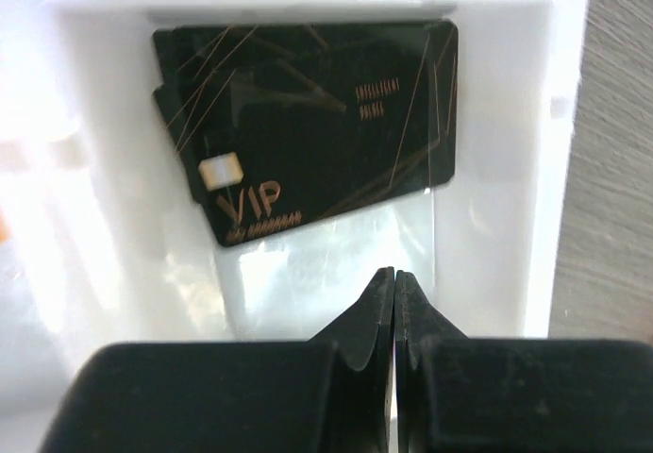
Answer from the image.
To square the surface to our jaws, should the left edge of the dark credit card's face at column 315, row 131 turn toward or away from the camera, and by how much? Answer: turn it away from the camera by 16 degrees
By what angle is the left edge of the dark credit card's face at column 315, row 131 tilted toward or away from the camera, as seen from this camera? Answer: toward the camera by 6 degrees
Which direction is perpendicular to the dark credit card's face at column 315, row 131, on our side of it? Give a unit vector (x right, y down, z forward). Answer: [0.13, 0.35, -0.93]
